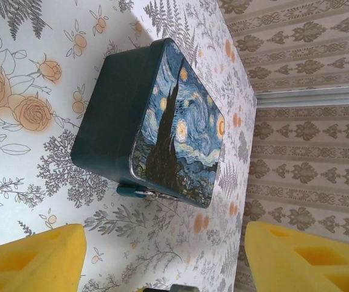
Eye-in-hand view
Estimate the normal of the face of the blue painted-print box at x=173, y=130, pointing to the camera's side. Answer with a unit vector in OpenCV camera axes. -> x=0.86, y=0.05, z=-0.51
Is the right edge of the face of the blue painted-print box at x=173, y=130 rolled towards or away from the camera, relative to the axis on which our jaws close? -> away from the camera
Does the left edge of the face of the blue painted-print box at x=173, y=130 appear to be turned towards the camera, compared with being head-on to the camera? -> yep
